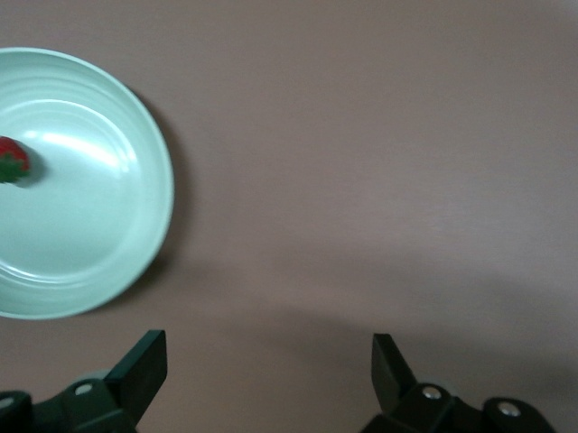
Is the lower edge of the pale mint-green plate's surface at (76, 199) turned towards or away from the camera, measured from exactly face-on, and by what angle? 0 degrees
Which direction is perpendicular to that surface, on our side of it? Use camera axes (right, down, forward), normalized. [0.06, 0.04, -1.00]
